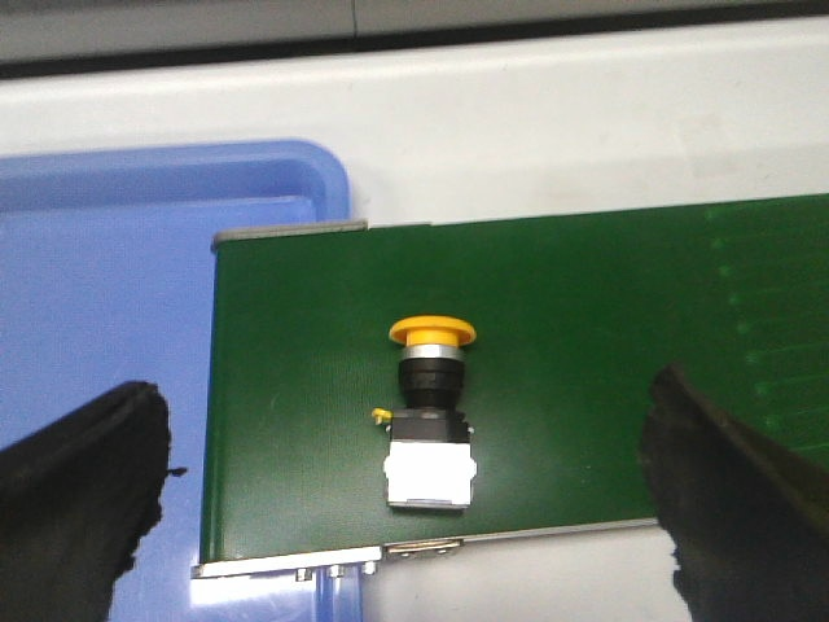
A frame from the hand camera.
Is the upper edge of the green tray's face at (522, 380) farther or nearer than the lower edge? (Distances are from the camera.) farther
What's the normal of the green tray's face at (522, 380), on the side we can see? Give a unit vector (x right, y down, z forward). x=-0.01, y=-0.34, z=-0.94
